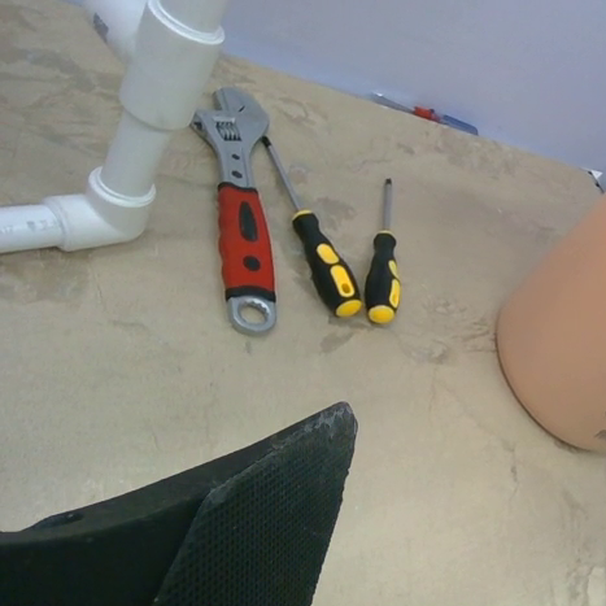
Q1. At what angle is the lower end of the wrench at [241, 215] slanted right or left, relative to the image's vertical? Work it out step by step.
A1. Ends: lower [255, 334]; upper [225, 86]
Result: Right by 7 degrees

